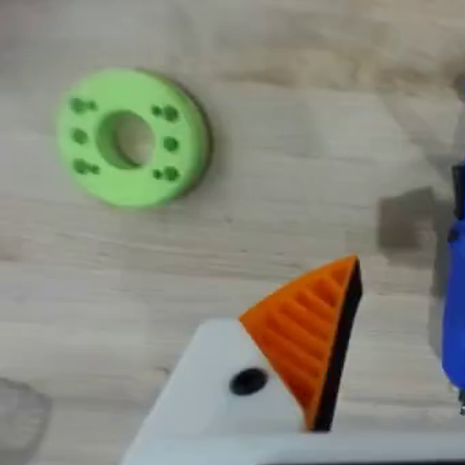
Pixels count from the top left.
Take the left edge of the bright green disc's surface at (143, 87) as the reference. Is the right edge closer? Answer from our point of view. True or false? True
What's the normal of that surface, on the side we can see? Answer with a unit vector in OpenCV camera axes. [-0.38, 0.16, -0.91]
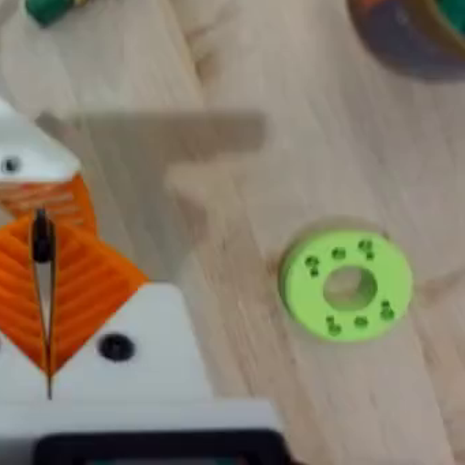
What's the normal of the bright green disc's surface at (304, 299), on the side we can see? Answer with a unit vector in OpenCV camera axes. [0.25, 0.19, -0.95]
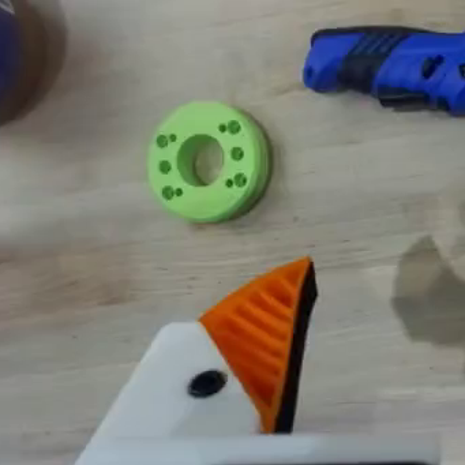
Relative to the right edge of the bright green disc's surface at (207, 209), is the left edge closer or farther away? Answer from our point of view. Farther away
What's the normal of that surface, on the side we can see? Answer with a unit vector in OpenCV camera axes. [-0.51, -0.04, -0.86]
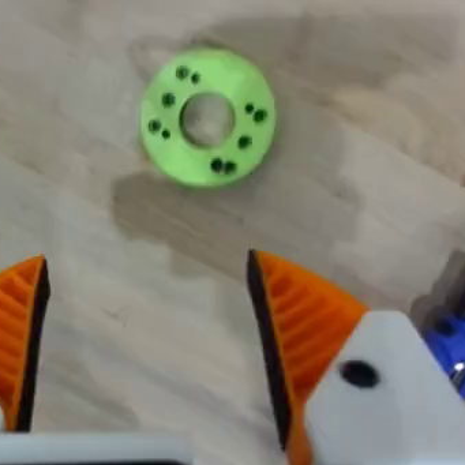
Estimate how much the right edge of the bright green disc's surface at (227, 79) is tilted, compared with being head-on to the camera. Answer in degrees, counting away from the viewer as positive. 2
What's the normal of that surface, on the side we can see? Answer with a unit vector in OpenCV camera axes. [0.05, 0.28, -0.96]
